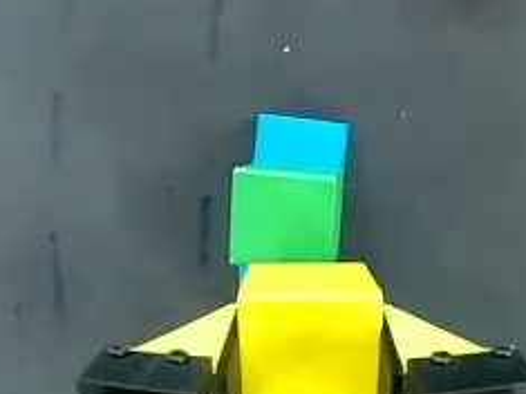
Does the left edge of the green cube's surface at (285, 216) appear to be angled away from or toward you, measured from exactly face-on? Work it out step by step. Normal (right, down, forward): x=-0.23, y=0.10, z=-0.97
Result: away from me
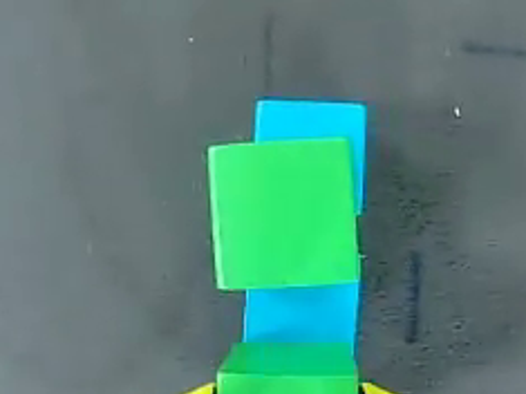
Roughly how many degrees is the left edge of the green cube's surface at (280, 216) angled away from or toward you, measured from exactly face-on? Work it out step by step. Normal (right, down, forward): x=-0.11, y=-0.04, z=-0.99
Result: away from me by 4 degrees
